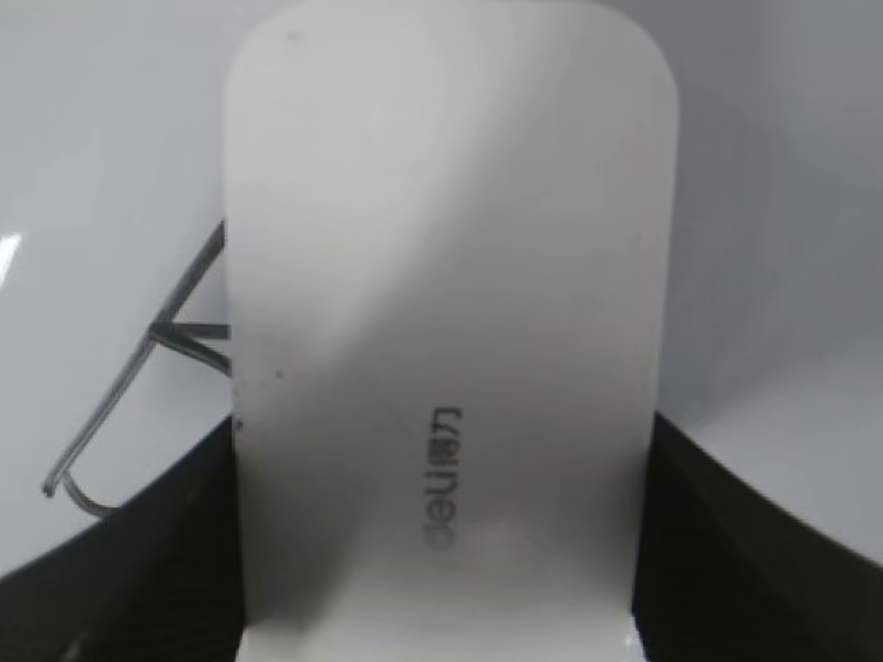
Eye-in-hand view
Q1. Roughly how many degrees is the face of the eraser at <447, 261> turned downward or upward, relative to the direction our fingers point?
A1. upward by 18 deg

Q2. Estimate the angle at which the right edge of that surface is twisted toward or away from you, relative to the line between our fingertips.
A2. toward me by 2 deg

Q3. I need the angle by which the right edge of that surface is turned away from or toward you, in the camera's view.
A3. 0 deg

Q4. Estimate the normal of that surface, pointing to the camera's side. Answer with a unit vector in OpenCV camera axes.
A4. [-0.01, 0.15, -0.99]

